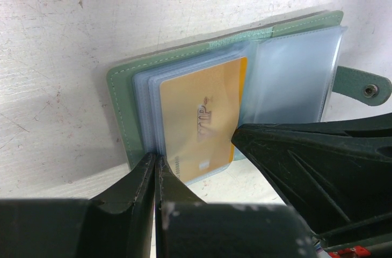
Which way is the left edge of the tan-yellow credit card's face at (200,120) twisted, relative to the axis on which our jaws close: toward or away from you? toward me
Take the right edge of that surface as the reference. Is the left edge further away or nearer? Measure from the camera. nearer
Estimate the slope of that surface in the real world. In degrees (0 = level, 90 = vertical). 3°
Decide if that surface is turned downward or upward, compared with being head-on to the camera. downward
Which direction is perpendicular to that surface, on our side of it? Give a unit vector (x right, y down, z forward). (0.48, 0.54, -0.69)
